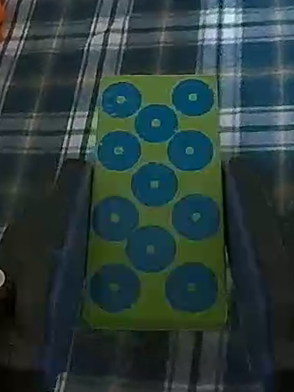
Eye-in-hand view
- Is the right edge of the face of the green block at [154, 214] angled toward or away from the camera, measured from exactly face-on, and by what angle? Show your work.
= Normal (right, down, forward): x=-0.08, y=-0.30, z=-0.95
Result: 4° toward
